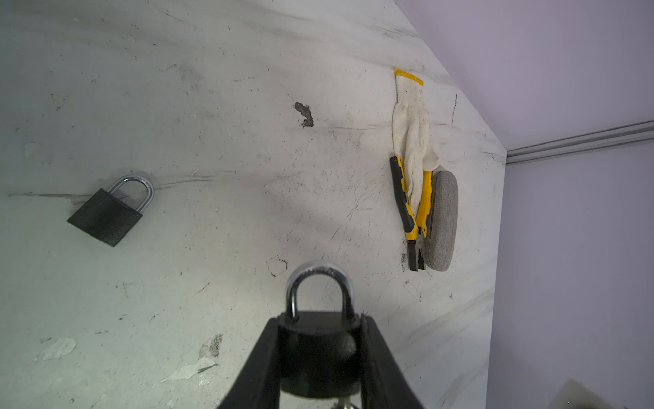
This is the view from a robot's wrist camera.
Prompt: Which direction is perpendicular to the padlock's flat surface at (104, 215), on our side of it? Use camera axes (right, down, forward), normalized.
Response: [0.58, -0.09, -0.81]

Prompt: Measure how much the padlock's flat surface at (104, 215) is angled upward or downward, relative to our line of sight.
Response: Upward by 3 degrees.

